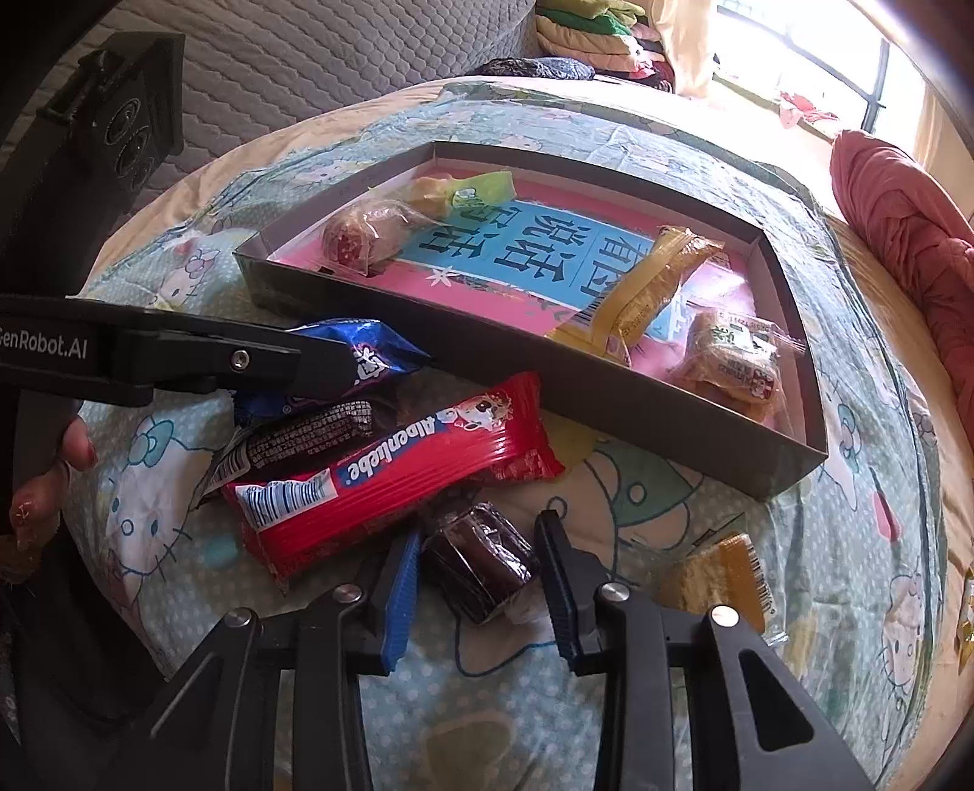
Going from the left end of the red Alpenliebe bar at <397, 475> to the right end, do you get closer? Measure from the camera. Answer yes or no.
No.
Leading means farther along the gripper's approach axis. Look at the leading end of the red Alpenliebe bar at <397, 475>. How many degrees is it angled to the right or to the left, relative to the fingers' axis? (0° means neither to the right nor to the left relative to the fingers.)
61° right.
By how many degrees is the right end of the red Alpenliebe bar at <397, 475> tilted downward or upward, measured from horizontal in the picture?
25° up.
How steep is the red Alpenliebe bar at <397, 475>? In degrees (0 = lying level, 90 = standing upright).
6°.
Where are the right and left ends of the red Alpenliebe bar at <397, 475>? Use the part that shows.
<549, 403> and <246, 546>
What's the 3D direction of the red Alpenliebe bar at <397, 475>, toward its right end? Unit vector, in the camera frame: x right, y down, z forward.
x=0.83, y=-0.36, z=0.42
